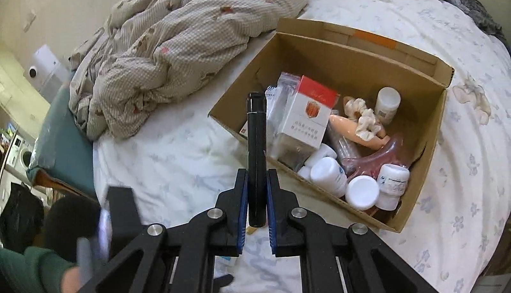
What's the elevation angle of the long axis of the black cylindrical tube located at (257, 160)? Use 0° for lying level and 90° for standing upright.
28°
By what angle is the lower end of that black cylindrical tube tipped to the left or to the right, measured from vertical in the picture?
0°
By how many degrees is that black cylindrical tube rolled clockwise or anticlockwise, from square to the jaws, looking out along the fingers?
0°
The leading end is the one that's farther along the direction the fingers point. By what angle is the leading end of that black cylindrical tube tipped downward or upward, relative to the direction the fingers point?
70° up
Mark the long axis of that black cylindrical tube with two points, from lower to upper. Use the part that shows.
(257, 227) and (257, 92)
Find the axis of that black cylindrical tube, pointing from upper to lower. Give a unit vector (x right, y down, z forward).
x=0.00, y=1.00, z=0.03
